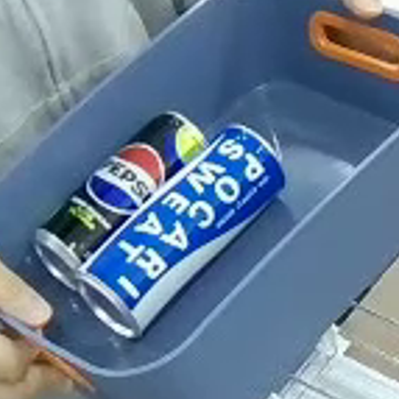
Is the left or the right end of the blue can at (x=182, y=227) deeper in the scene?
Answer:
right
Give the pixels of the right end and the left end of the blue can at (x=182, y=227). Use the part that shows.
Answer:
(x=270, y=144) and (x=95, y=313)
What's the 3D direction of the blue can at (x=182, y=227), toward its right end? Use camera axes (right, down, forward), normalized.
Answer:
[0.68, -0.63, 0.37]
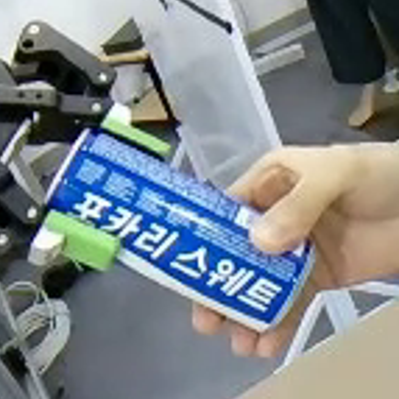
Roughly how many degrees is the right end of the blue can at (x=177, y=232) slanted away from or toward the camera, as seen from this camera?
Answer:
6° away
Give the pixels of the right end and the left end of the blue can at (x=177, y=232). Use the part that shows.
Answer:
(x=284, y=314) and (x=71, y=151)
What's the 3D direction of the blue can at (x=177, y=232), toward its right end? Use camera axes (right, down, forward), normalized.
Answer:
[0.78, 0.62, 0.10]
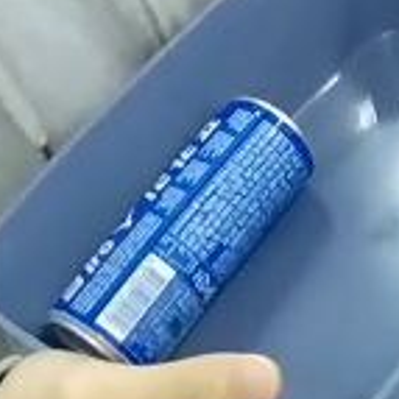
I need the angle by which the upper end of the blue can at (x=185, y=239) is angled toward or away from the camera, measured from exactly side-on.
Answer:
21° away
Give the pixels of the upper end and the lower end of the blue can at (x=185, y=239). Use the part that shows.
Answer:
(x=286, y=116) and (x=90, y=366)
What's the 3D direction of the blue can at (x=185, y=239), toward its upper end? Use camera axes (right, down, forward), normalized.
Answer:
[0.58, -0.72, 0.39]
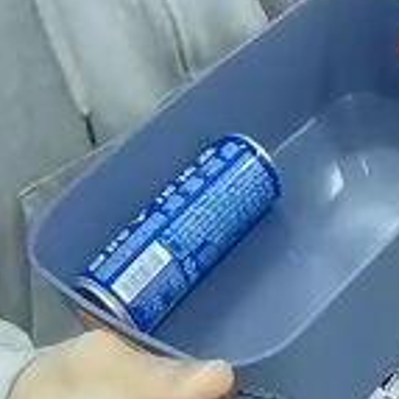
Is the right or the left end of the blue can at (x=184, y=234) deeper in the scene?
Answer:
right
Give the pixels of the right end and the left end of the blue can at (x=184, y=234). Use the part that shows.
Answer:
(x=268, y=156) and (x=103, y=315)
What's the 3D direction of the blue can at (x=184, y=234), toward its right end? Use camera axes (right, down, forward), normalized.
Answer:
[0.67, -0.61, 0.42]
